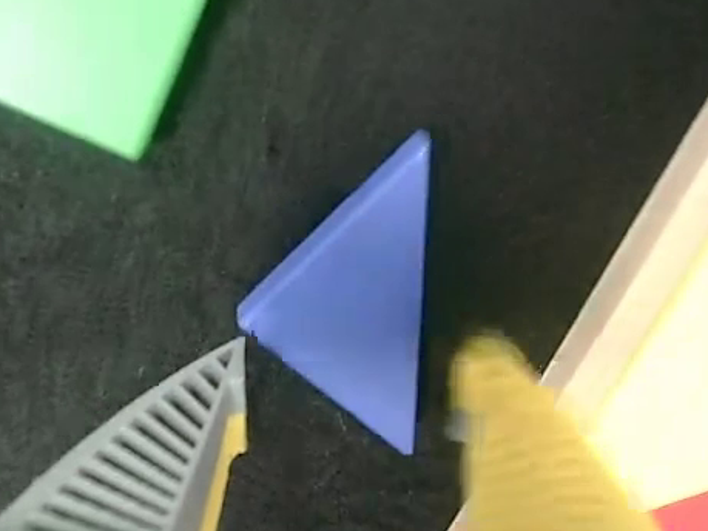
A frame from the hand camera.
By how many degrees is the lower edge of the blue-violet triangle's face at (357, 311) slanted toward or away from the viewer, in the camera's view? Away from the viewer by 29 degrees
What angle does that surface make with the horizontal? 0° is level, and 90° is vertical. 2 degrees
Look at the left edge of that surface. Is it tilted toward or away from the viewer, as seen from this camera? Toward the viewer
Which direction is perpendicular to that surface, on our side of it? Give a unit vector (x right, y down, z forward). (0.13, 0.42, -0.90)
